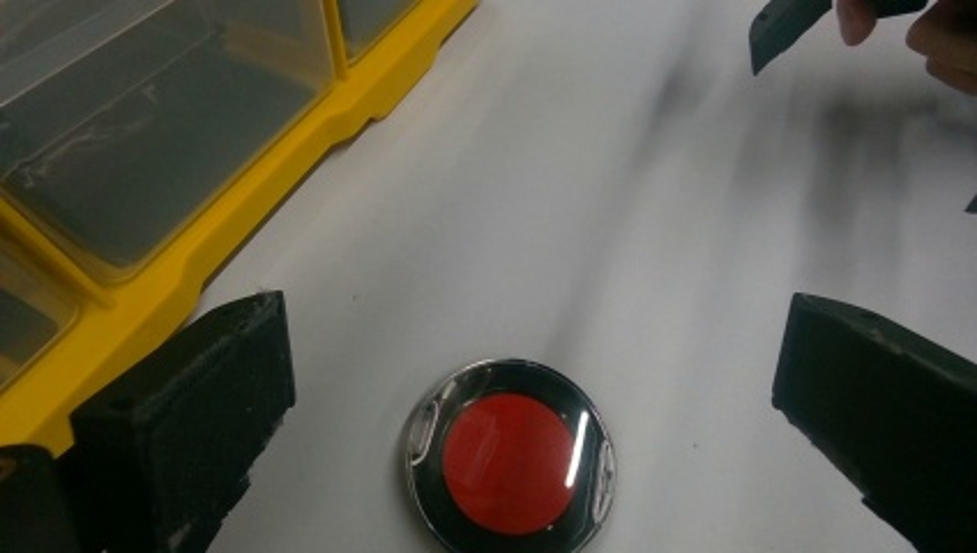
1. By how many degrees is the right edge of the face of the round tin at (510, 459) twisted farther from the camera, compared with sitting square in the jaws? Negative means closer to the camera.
7
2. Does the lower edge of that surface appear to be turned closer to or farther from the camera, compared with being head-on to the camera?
Closer
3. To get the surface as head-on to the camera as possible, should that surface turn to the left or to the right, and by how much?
Turn it left by 9°
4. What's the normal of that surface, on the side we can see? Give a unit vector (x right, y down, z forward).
(0.11, -0.51, -0.85)
